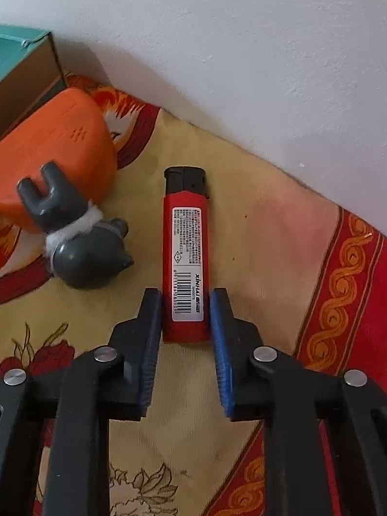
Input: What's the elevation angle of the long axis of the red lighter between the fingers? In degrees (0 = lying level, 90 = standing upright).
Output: 2°
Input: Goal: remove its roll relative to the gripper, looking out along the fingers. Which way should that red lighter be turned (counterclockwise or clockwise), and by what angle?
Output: turn it clockwise by 1°
